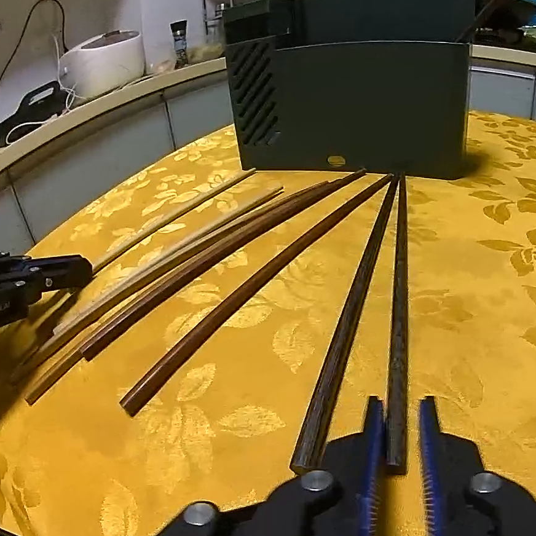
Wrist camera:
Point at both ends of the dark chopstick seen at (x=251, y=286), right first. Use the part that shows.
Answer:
(x=391, y=175) and (x=125, y=410)
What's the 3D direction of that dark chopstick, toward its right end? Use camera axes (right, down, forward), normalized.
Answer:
x=0.64, y=-0.53, z=0.56
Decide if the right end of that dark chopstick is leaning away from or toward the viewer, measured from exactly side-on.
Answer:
Away
